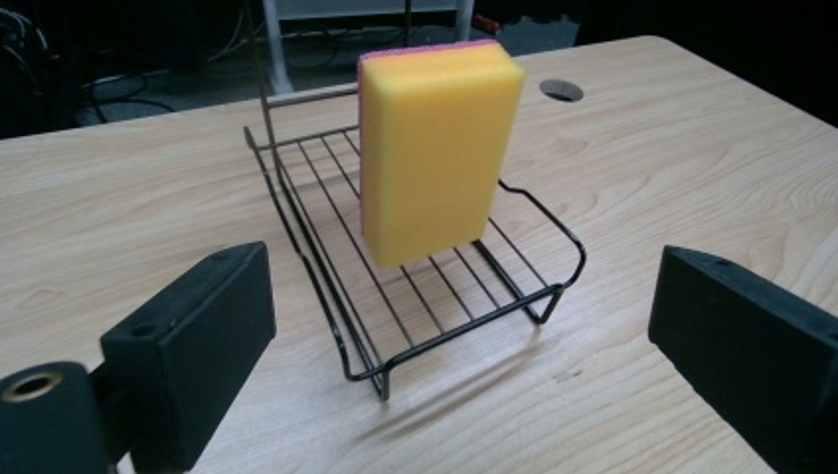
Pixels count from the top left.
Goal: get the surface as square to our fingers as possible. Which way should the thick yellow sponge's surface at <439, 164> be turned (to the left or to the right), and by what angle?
turn it left by 24°

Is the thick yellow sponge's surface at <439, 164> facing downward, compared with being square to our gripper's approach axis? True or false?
true

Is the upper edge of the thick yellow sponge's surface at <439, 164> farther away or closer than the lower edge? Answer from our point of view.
closer

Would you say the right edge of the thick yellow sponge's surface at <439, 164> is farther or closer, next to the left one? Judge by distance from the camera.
farther

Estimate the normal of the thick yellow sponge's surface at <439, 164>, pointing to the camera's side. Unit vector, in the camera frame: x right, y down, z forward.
(0.36, 0.68, -0.64)

